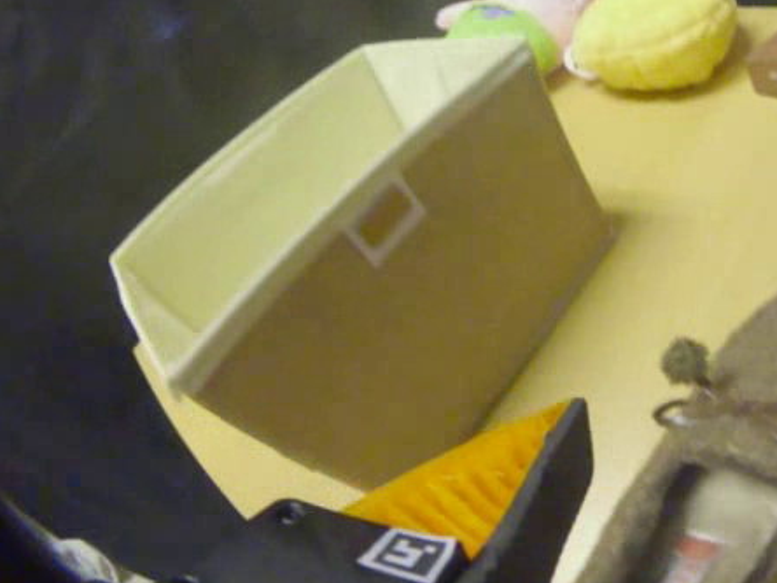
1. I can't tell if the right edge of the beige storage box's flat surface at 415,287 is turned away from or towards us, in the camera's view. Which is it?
Away.
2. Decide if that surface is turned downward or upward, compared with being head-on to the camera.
Down.
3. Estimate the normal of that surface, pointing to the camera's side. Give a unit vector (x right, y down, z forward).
(0.58, 0.27, -0.77)
